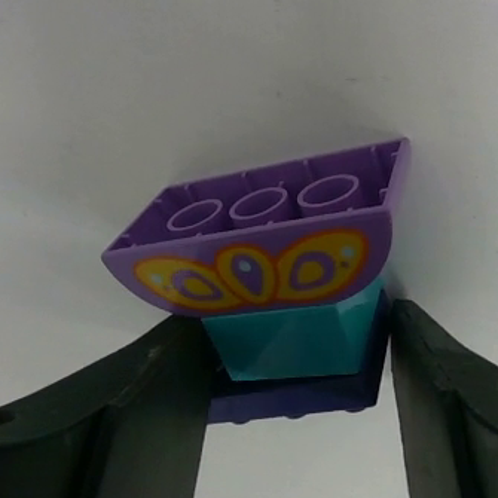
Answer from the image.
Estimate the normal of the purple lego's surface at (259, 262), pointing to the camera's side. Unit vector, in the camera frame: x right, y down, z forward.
[-0.26, 0.61, -0.75]

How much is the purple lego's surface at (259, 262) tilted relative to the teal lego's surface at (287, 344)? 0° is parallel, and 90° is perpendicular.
2°.

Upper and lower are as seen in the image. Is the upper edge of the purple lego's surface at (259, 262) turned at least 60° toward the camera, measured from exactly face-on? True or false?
False.

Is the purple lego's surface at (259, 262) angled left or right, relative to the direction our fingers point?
Left.

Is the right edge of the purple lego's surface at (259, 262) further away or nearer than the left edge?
Nearer.

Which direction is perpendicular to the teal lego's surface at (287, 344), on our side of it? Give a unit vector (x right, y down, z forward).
[-0.23, 0.62, -0.75]

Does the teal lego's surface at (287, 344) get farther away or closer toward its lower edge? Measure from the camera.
Farther away.

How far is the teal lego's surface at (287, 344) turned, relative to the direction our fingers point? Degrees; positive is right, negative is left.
-8

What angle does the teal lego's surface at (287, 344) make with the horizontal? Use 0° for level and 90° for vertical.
8°.

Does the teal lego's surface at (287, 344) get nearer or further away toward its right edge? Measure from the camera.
Nearer.

